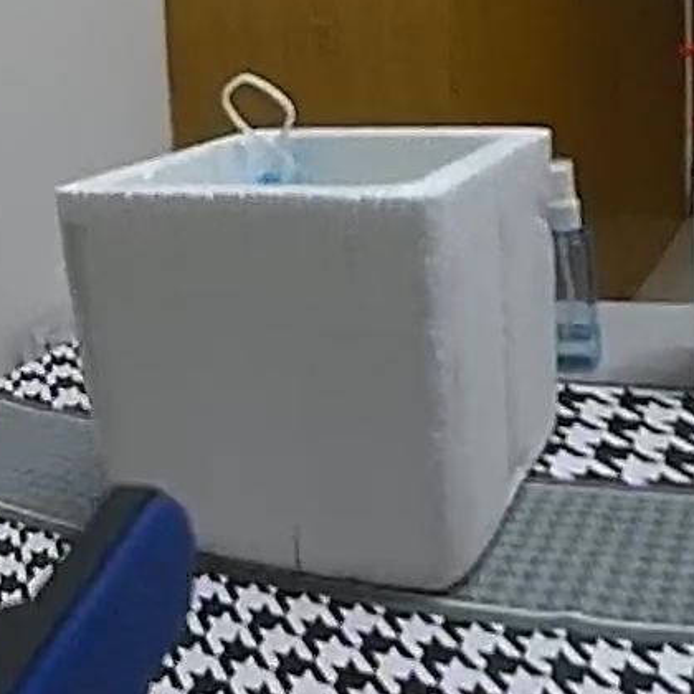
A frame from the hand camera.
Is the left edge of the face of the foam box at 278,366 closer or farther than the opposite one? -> Farther.
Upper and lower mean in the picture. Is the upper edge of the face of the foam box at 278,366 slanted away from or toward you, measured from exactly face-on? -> Toward me.
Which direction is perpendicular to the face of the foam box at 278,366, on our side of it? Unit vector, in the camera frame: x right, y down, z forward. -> (-0.41, 0.33, -0.85)
